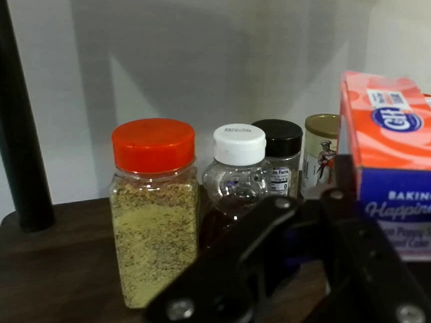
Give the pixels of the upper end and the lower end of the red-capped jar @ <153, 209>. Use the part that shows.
<154, 118> and <153, 307>
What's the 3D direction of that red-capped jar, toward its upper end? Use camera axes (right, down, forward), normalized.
[0.05, -0.91, -0.40]
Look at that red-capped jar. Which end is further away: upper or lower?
The lower end
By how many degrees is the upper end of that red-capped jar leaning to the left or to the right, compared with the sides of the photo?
0 degrees
